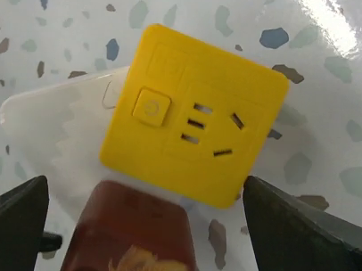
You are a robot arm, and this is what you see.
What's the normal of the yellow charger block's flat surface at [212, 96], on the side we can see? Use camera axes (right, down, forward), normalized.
x=-0.02, y=0.21, z=-0.98
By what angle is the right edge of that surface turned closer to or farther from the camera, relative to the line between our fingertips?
6° closer to the camera
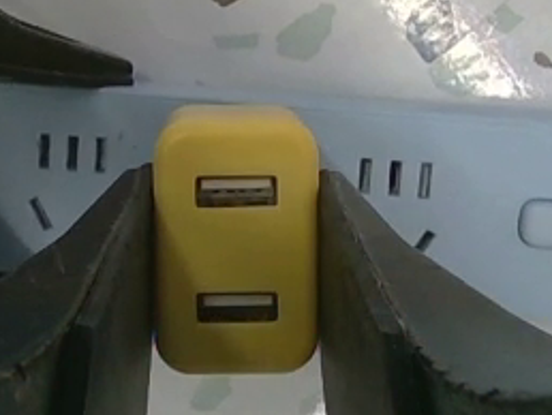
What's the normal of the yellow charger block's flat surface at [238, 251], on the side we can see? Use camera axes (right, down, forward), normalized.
x=0.07, y=0.20, z=-0.98
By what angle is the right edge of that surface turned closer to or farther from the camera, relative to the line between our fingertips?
2° farther from the camera
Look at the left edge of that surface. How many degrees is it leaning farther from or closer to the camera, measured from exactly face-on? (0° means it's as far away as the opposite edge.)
2° closer to the camera
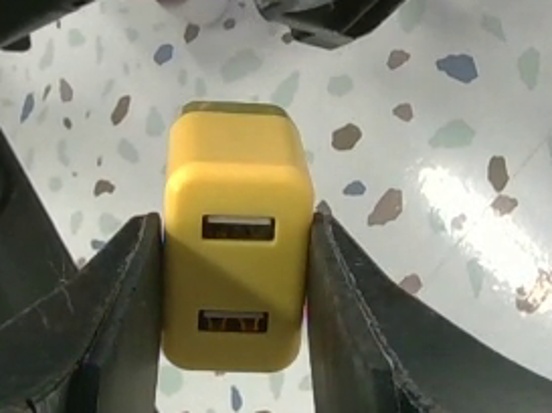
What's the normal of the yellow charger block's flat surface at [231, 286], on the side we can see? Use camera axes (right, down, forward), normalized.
x=0.08, y=0.37, z=-0.93
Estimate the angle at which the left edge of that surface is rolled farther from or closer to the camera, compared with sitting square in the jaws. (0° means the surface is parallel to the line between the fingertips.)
2° closer to the camera
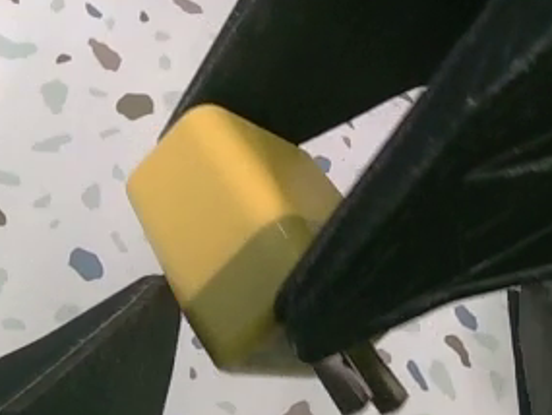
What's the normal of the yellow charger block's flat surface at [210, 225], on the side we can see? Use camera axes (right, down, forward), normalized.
x=-0.57, y=-0.25, z=-0.78
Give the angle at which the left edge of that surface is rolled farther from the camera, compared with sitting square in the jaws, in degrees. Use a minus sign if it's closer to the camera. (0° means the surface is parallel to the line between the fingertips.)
28
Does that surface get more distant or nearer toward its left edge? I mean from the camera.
more distant
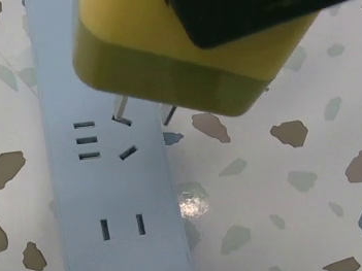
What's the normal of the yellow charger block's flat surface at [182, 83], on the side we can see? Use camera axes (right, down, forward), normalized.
x=0.12, y=0.80, z=-0.59
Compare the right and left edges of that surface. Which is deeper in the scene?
the right edge
